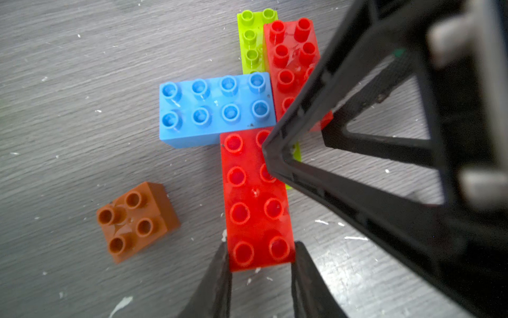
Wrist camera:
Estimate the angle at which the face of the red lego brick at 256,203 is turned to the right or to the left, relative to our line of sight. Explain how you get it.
Normal (right, down, forward): x=0.01, y=-0.23, z=-0.97
Result: right by 1 deg

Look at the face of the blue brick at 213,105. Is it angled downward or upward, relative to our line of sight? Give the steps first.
Normal (right, down, forward): x=-0.02, y=-0.21, z=-0.98
Result: up

